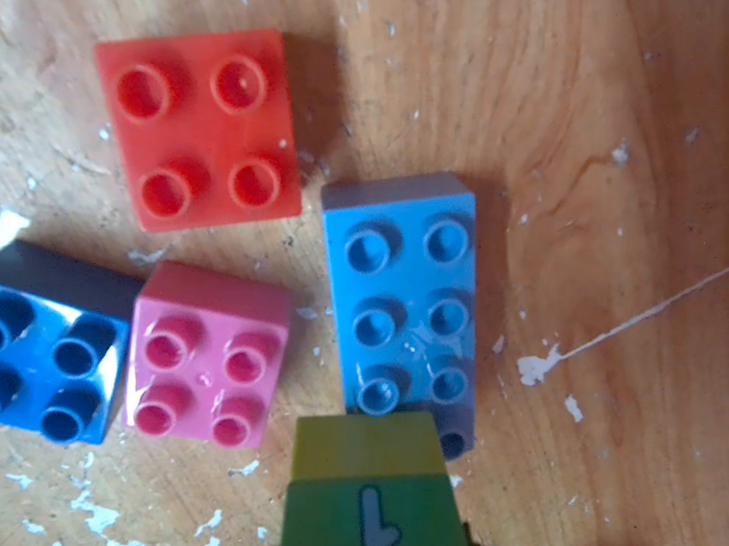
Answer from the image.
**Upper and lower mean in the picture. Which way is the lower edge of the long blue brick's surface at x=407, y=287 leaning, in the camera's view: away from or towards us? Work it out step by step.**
Normal (right, down, forward): x=0.12, y=0.31, z=-0.94
Result: away from us

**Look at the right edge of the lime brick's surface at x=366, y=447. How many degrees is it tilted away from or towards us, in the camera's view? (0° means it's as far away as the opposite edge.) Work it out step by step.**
Normal (right, down, forward): x=-0.03, y=-0.92, z=-0.38
Result: towards us by 3 degrees

